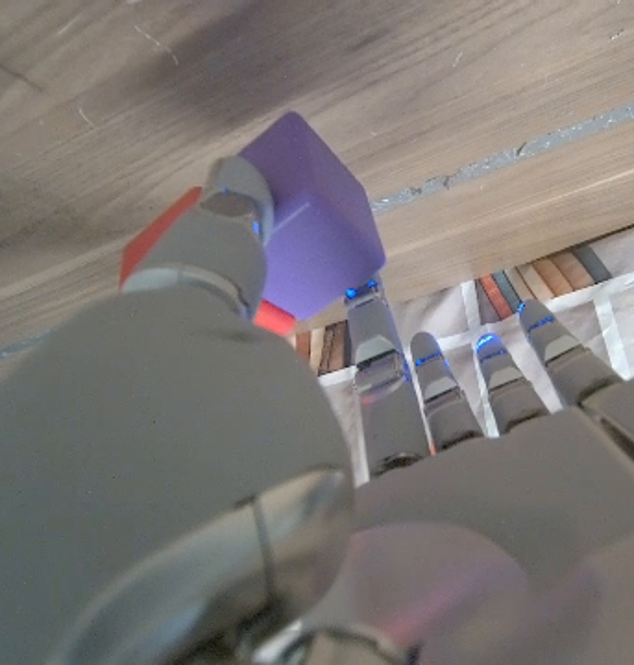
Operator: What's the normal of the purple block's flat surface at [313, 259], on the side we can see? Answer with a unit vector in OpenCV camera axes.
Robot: (0.13, 0.73, -0.67)
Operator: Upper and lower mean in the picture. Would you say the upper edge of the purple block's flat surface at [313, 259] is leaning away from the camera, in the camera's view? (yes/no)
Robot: No.
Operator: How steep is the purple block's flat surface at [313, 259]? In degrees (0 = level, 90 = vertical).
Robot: 28 degrees.
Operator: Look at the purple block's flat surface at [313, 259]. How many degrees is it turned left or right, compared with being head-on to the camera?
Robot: Right by 8 degrees.
